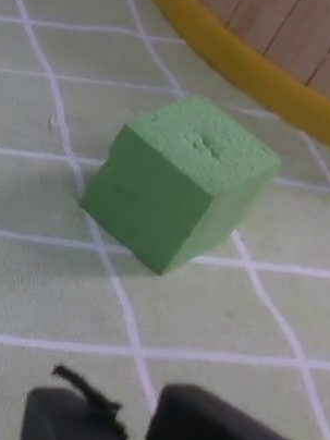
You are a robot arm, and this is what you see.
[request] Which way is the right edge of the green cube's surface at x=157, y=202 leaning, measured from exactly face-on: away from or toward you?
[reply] toward me
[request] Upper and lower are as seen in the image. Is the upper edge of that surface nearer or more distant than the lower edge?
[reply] nearer
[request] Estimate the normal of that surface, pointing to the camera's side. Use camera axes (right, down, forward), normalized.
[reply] x=-0.55, y=0.28, z=-0.79
